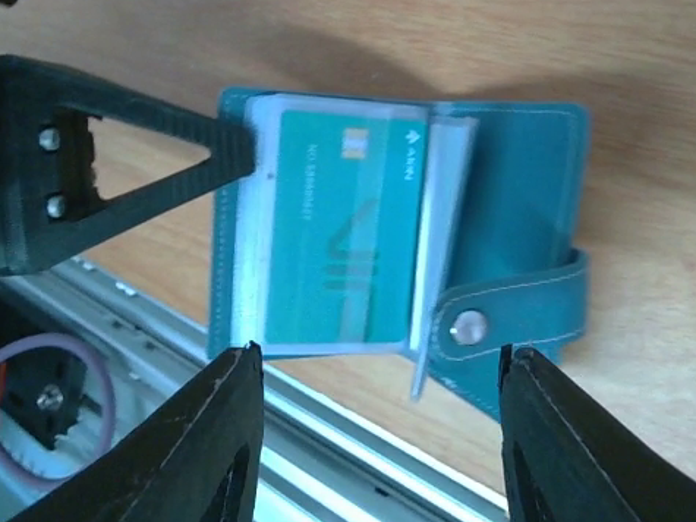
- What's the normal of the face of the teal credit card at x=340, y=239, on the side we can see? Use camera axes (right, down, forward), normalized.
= x=0.19, y=0.29, z=-0.94
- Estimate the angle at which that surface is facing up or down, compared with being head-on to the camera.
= down by 15 deg
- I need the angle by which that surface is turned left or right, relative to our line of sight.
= right by 10 deg
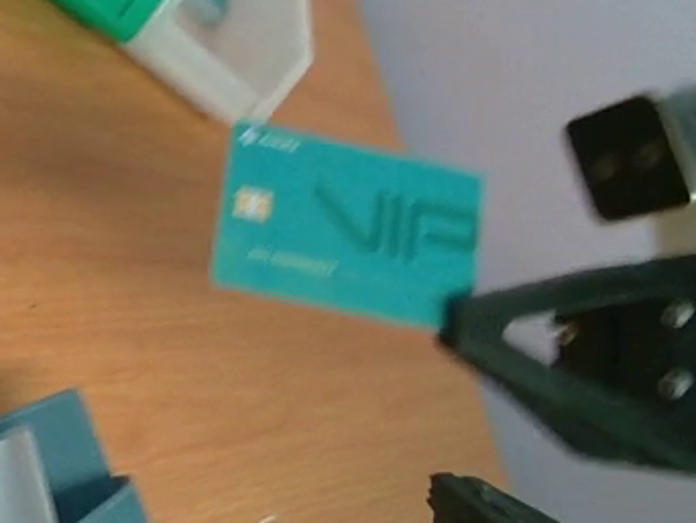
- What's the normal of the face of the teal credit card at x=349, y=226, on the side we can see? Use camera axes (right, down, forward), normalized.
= x=0.45, y=-0.16, z=-0.88
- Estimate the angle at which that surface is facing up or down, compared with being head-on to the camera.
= up by 13 deg
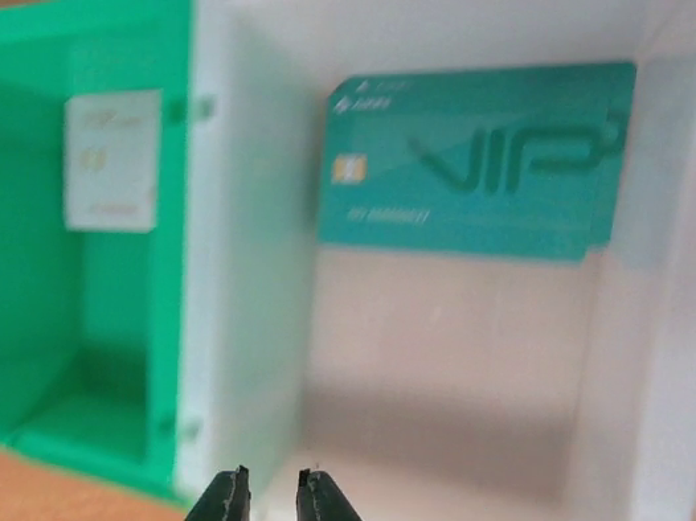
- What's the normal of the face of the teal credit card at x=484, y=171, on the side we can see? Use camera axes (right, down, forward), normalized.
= x=-0.22, y=0.03, z=-0.97
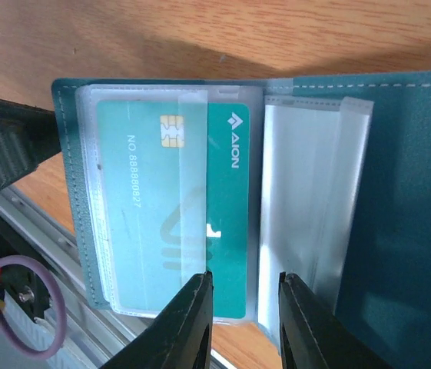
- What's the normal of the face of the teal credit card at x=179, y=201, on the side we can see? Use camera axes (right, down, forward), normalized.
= x=-0.28, y=0.27, z=-0.92
